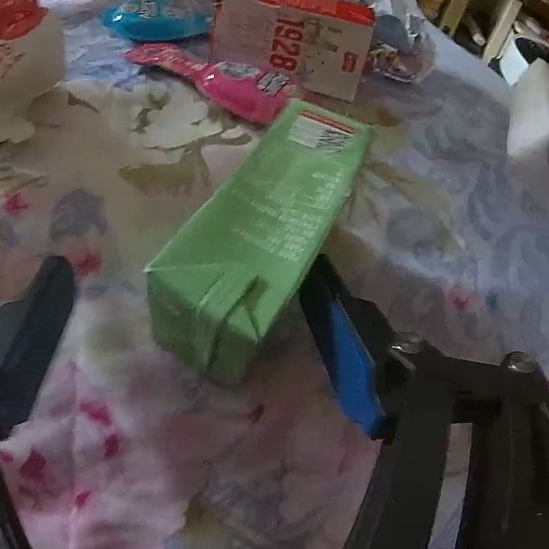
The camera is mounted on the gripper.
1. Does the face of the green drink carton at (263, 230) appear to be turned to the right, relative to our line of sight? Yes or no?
Yes.
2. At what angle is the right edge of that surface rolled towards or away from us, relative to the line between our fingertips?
2° towards us.
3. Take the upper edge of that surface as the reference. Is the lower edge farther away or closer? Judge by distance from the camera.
Closer.
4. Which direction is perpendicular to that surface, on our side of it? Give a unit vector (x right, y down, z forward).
[0.15, -0.47, -0.87]
